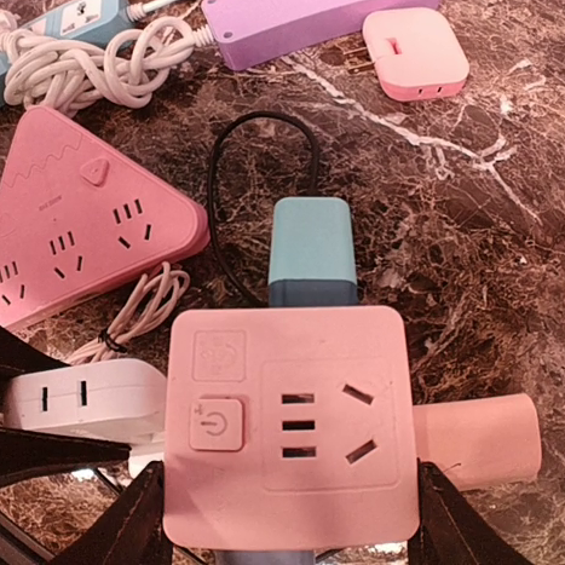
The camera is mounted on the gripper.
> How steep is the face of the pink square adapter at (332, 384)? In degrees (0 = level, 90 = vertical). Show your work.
Normal (right, down, forward): x=-0.02, y=-0.41, z=-0.91
Up: x=-0.11, y=-0.16, z=-0.98
Result: 16 degrees
